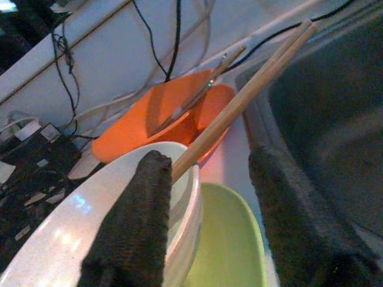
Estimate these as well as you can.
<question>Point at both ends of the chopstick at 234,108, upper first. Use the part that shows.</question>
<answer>313,23 and 168,179</answer>
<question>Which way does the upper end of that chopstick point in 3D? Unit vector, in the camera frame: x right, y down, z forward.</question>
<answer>x=0.65, y=-0.71, z=-0.25</answer>
